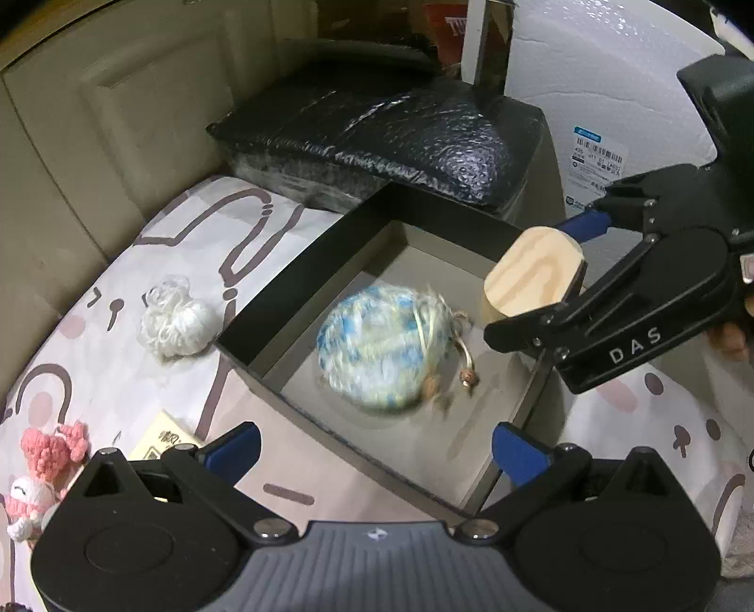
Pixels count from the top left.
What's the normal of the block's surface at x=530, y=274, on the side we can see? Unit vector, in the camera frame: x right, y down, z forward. x=-0.15, y=-0.66, z=-0.74
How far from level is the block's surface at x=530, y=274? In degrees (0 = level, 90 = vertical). 9°.
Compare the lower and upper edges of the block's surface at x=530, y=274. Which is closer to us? Lower.
